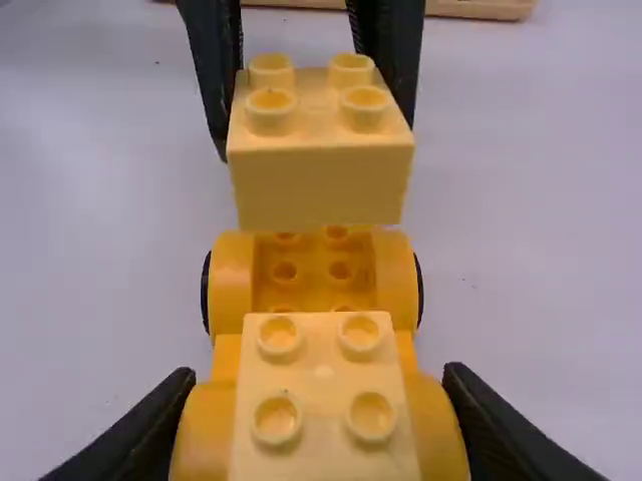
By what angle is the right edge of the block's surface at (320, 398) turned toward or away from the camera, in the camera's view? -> 0 degrees
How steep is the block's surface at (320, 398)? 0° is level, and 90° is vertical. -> 4 degrees
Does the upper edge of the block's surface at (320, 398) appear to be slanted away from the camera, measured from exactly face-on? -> yep
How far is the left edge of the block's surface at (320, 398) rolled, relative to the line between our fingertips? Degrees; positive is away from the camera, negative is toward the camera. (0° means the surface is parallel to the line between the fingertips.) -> -1
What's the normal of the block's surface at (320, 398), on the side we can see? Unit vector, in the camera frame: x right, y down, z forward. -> x=0.01, y=-0.73, z=-0.68
